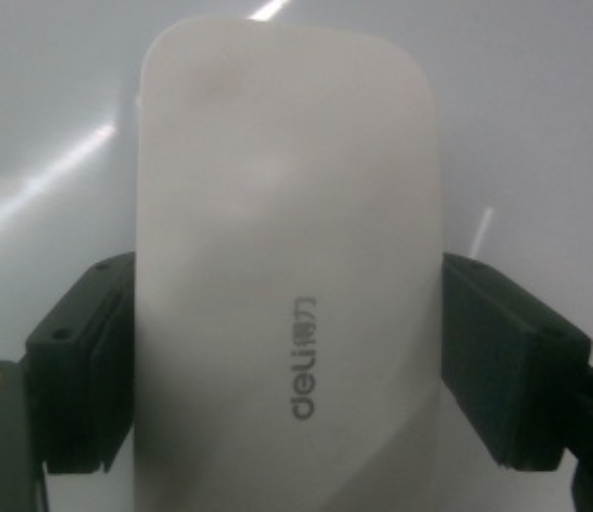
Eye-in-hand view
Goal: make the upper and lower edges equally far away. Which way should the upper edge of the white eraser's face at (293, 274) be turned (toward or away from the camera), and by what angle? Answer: turn it toward the camera by 4 deg
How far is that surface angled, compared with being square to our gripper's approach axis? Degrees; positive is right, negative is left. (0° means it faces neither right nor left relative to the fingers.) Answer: 9
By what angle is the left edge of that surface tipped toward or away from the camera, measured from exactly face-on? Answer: toward by 15 deg
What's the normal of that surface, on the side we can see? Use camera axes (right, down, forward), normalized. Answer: (0.26, -0.10, -0.96)
